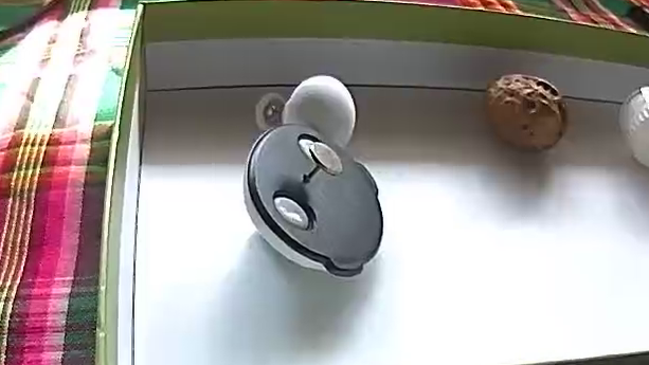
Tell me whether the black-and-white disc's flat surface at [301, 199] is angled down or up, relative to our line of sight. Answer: Up.
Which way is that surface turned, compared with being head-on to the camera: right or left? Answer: Right.
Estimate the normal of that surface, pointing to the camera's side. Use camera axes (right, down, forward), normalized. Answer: x=0.54, y=-0.58, z=-0.62
